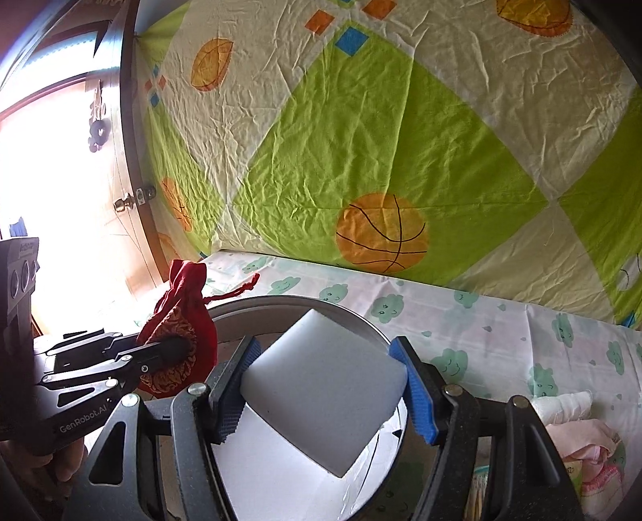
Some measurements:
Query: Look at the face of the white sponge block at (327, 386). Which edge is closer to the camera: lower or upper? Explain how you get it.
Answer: Normal (right, down, forward): [-0.01, -0.75, -0.66]
Result: The lower edge
